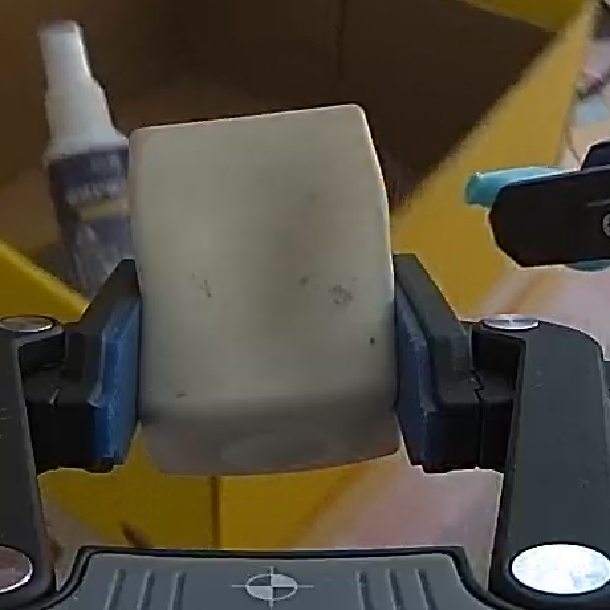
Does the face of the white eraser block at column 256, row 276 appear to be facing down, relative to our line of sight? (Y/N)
N
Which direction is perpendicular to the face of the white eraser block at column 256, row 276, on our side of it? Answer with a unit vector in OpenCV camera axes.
x=-0.07, y=-0.41, z=-0.91
